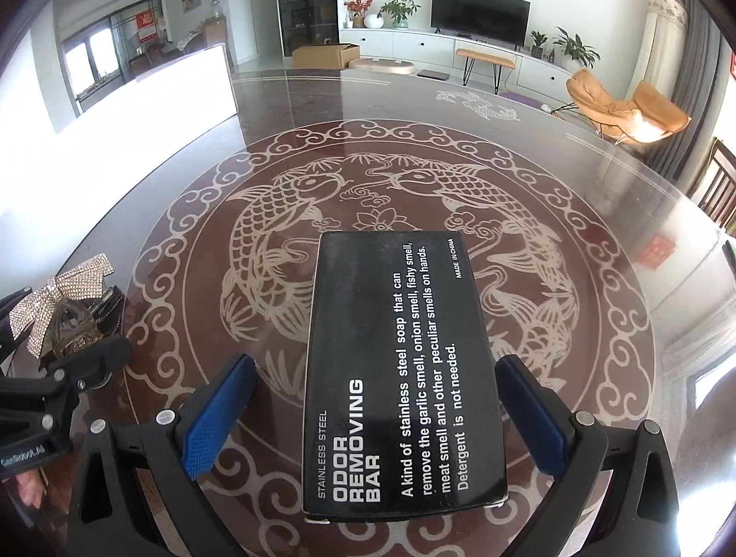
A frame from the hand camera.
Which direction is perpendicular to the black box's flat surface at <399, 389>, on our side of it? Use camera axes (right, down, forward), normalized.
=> (0.00, -0.59, -0.81)
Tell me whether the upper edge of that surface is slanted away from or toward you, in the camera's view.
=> Away
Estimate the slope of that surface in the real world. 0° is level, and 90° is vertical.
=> 1 deg
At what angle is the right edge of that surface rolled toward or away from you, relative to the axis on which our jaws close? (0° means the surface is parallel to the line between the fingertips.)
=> 1 deg away
